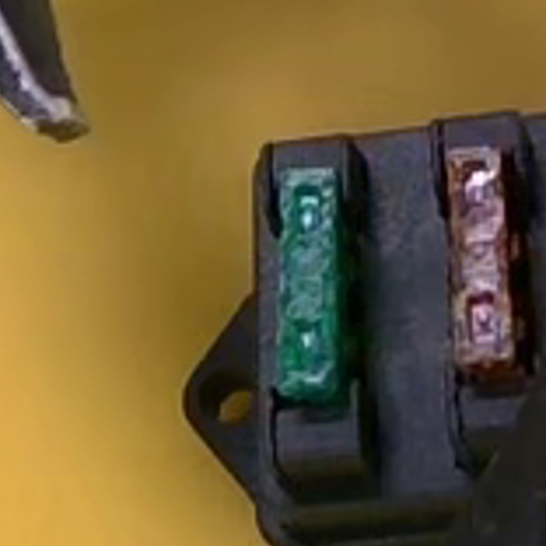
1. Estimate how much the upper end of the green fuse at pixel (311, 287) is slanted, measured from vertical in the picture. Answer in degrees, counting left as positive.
1
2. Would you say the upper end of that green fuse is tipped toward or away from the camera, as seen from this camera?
away from the camera
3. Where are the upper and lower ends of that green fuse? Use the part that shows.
(309, 170) and (314, 405)
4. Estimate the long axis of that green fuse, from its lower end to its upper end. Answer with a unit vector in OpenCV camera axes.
x=-0.01, y=-0.89, z=0.46
